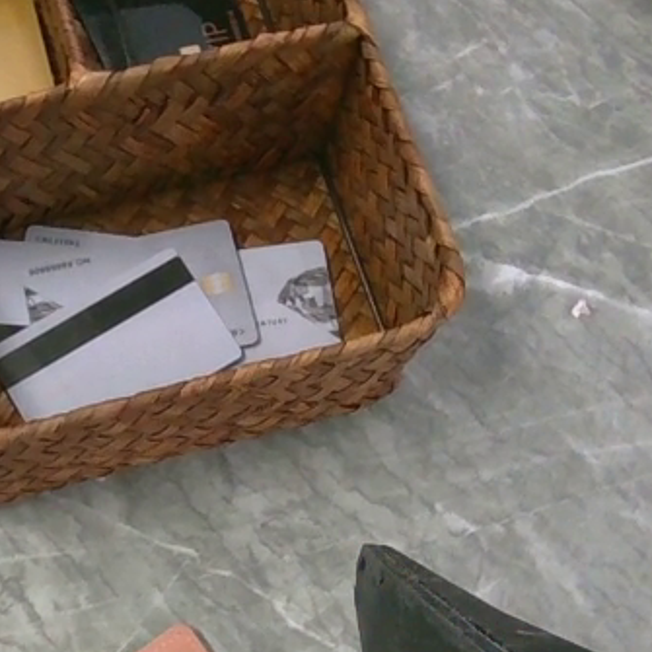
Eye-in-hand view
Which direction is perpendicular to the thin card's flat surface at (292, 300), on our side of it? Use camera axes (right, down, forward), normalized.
(0.19, -0.38, -0.90)
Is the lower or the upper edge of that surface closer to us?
Lower.
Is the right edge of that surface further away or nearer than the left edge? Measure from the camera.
Further away.
